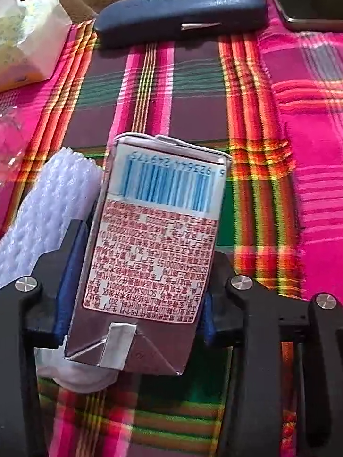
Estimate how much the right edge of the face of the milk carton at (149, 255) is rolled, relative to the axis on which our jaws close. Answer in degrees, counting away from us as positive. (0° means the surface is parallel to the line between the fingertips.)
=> -2
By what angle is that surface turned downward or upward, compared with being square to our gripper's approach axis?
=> 27° up
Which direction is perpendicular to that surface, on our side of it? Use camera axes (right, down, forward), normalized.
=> (0.12, 0.02, -0.99)
